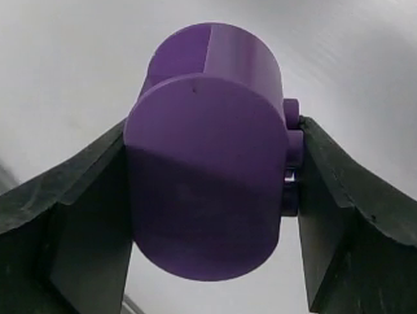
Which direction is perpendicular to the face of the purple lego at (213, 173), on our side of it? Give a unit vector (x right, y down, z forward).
(-0.06, 0.55, -0.83)
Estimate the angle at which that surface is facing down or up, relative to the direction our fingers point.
up by 27°
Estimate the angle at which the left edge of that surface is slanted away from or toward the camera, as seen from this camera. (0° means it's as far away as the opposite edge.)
away from the camera by 4°
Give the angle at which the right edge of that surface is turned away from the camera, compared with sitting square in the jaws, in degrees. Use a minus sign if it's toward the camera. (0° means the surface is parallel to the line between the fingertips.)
0
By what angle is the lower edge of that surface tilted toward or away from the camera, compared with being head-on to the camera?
away from the camera by 35°
